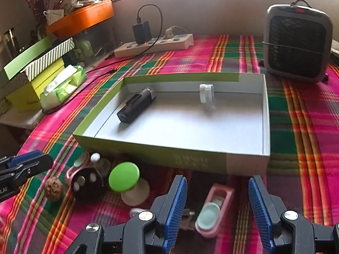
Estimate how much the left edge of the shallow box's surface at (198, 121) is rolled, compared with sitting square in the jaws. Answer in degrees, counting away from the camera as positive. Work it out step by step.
Normal (right, down, forward): [-0.25, -0.71, -0.65]
Line between the fingertips: [0.97, 0.00, -0.25]
Result: 5

